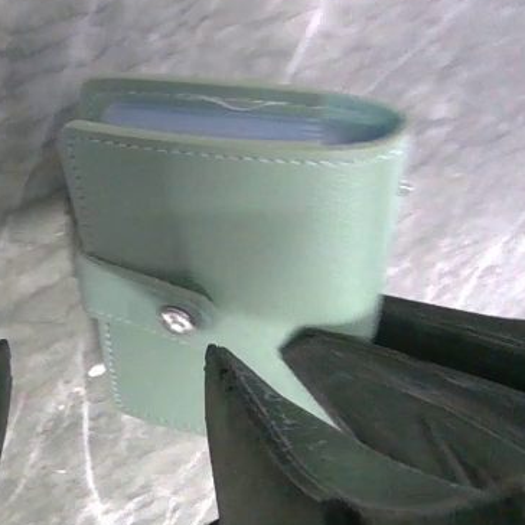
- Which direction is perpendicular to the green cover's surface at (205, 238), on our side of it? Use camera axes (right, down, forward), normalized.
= x=-0.28, y=0.60, z=-0.75
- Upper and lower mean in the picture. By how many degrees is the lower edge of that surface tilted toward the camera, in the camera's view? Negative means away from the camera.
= -38
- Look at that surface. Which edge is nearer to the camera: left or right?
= right
